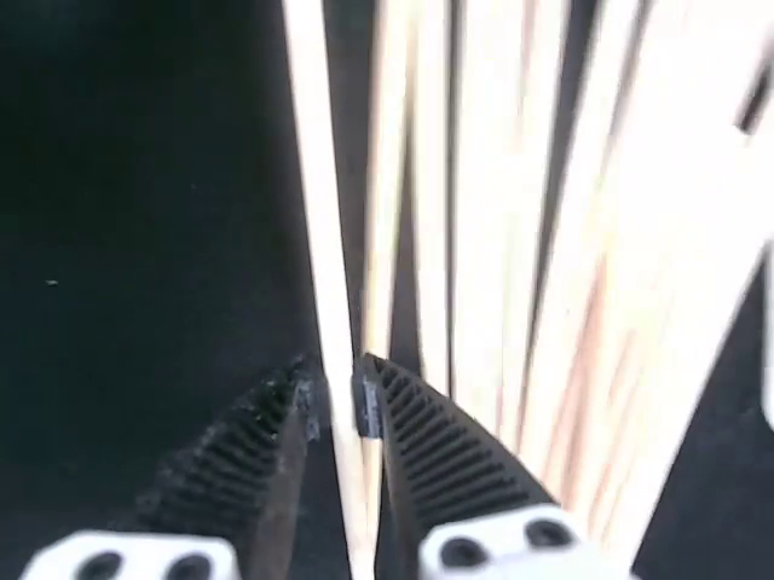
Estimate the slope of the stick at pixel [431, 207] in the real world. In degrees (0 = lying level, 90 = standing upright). 3°
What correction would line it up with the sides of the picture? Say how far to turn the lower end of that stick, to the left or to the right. turn it to the left by 1°
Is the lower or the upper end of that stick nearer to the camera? the upper end
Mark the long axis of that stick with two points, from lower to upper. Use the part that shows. [433, 394] and [429, 0]
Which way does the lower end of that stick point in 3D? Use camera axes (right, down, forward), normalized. [0.04, 0.90, 0.43]
